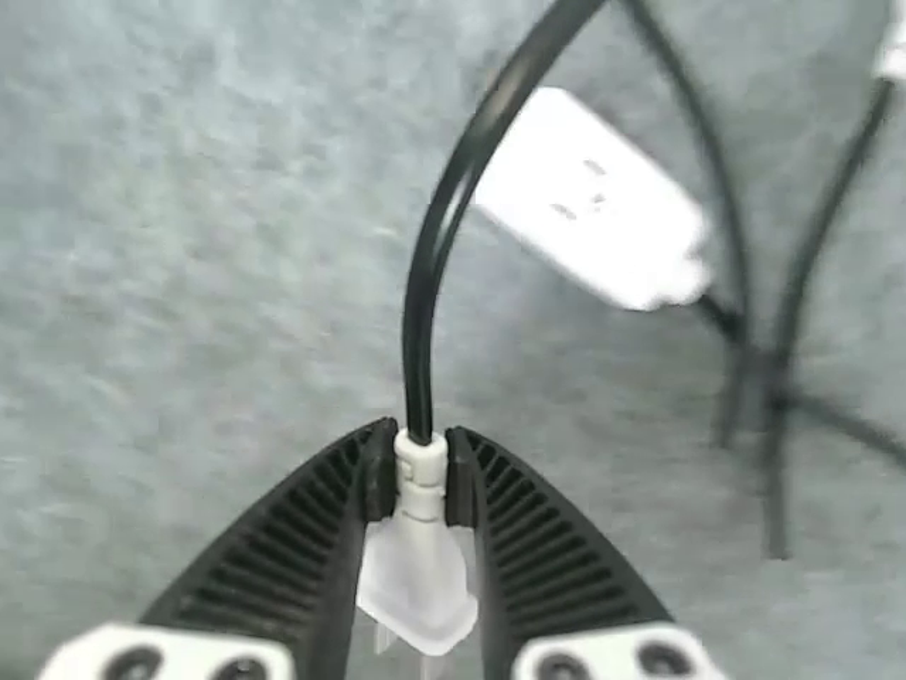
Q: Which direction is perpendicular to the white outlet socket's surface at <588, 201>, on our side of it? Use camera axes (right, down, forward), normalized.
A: [0.11, 0.12, -0.99]
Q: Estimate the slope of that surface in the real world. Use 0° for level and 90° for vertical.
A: 4 degrees
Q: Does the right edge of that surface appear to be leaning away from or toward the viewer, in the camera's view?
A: Away from the viewer
